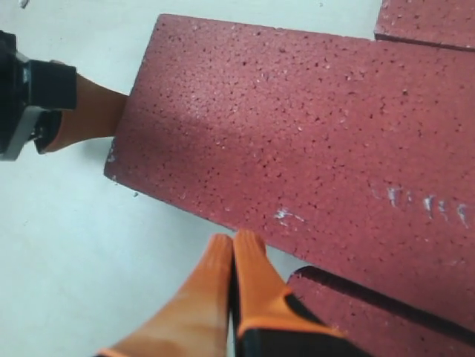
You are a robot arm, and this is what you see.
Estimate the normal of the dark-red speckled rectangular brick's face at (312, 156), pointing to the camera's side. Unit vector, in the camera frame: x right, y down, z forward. x=-0.40, y=-0.10, z=-0.91
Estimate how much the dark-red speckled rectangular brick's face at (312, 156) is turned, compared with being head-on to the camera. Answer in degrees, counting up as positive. 9
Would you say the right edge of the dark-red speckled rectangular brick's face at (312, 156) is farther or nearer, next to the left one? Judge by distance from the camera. Nearer.
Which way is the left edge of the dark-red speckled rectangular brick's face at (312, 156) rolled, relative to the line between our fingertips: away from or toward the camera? Away.
